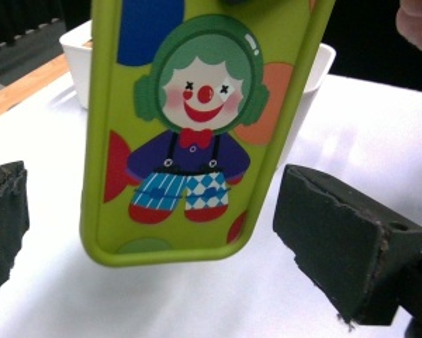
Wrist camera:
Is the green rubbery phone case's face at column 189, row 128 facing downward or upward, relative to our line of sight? Downward
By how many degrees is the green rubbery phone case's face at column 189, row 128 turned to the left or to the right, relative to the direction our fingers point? 11° to the right
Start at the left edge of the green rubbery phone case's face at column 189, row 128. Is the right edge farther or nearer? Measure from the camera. Farther
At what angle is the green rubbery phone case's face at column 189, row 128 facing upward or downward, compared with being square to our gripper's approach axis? 8° downward
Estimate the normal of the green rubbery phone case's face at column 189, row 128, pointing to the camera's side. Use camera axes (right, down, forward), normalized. x=0.42, y=0.42, z=-0.81
